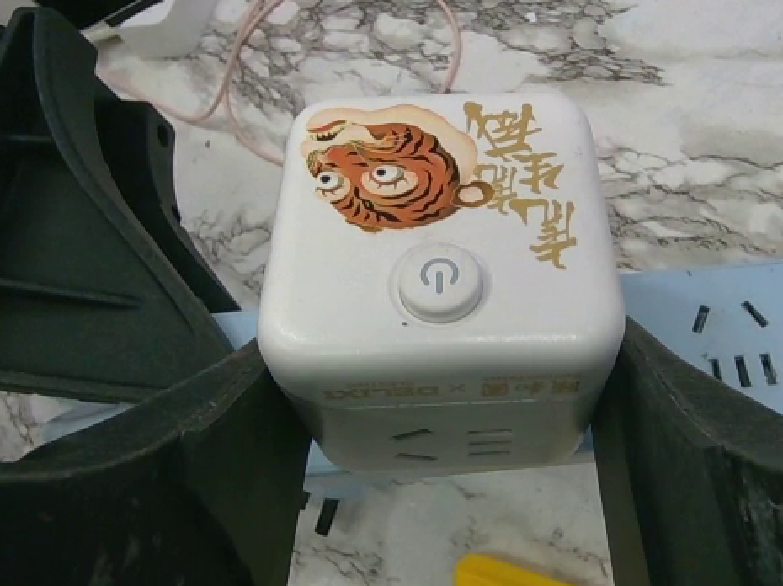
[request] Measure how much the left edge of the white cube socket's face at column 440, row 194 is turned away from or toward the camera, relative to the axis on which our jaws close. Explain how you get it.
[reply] Normal (right, down, forward): [-0.11, -0.44, -0.89]
Line between the fingertips: [0.99, -0.01, -0.16]
Result: 2° toward the camera
